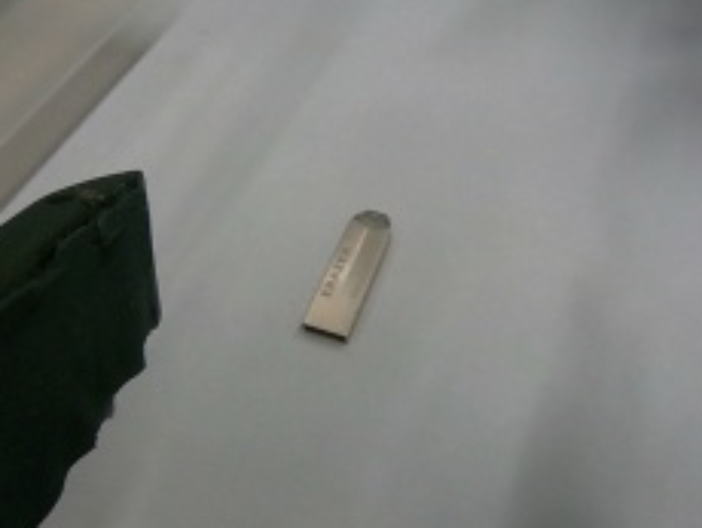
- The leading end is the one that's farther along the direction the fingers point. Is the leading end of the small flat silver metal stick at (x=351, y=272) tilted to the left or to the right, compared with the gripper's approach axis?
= right
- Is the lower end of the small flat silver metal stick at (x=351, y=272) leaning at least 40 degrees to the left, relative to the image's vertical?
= no
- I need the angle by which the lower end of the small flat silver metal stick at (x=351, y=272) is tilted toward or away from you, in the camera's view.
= toward by 30 degrees
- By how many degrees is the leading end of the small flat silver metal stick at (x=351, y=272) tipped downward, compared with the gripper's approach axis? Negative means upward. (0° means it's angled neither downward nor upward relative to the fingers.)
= -30
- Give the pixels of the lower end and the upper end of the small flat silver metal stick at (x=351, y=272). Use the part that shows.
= (x=323, y=335) and (x=379, y=211)
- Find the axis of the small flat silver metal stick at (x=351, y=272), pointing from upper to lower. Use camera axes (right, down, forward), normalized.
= (-0.36, 0.79, -0.50)
